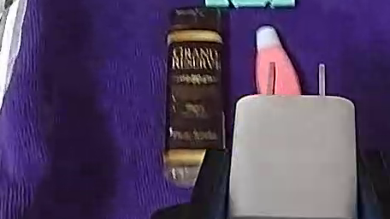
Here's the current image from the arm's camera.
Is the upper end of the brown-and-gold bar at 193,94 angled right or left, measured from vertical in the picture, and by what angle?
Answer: 4° right
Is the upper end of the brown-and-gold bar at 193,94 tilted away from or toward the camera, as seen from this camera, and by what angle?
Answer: 33° away from the camera
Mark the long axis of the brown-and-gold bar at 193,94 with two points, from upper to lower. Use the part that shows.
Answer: 200,6 and 188,181
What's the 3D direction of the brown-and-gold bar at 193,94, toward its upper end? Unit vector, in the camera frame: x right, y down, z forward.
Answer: (0.06, -0.86, 0.50)
